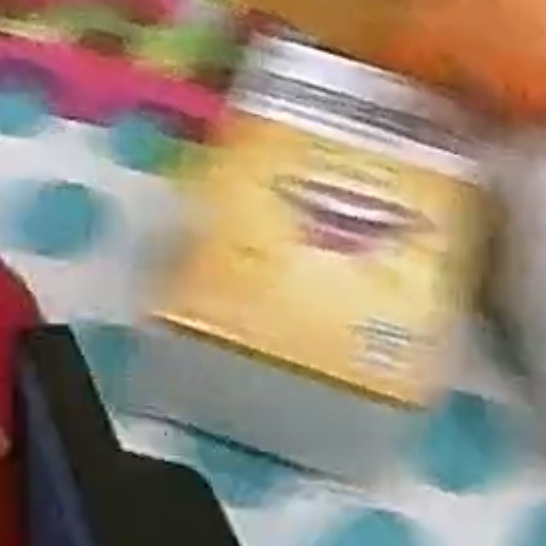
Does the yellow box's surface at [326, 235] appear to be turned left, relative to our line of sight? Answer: no
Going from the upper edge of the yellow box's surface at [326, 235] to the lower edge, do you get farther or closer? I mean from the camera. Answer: closer
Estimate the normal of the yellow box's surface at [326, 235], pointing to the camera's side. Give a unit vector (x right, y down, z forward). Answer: [0.21, -0.63, -0.75]
